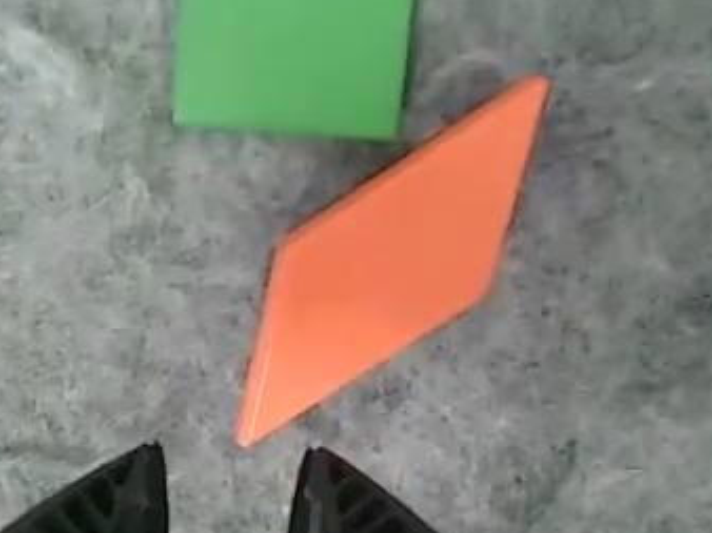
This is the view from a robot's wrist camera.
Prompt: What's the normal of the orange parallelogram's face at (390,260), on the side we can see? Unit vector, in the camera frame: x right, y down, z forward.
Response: (0.16, 0.22, -0.96)

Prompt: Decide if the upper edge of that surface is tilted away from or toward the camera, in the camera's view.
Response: toward

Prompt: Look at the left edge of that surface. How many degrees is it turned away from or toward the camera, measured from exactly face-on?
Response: 11° toward

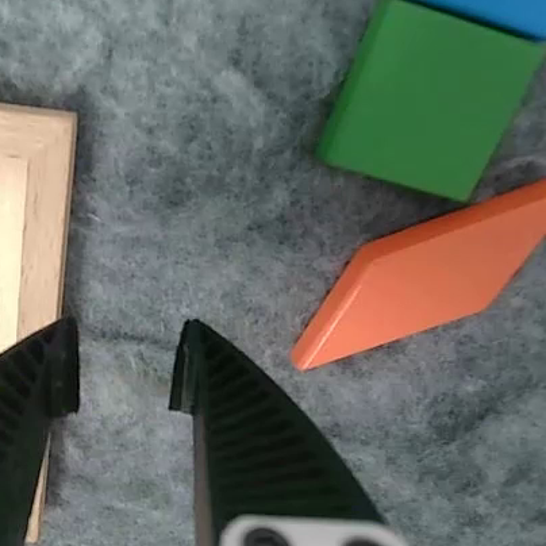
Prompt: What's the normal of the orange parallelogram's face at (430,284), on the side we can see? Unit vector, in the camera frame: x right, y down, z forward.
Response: (0.25, 0.47, -0.85)

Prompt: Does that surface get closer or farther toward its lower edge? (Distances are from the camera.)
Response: farther

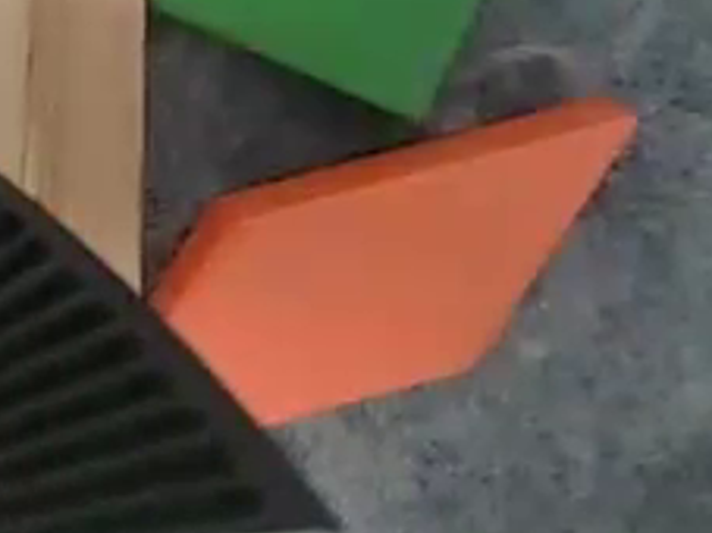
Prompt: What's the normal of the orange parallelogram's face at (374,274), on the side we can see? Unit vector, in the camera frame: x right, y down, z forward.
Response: (0.40, 0.35, -0.85)

